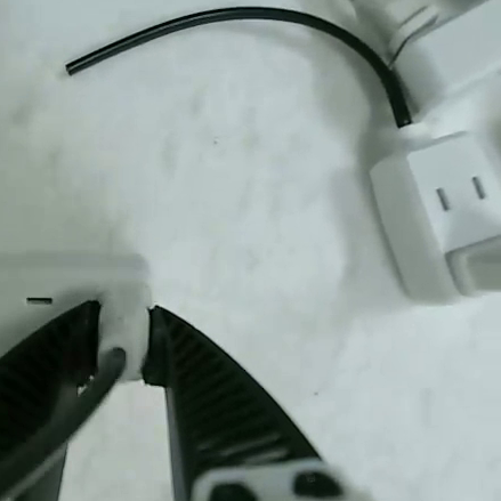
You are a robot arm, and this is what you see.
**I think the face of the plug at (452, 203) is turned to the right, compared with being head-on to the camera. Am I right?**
Yep

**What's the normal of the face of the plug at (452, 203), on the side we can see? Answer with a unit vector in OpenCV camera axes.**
(0.27, -0.05, -0.96)

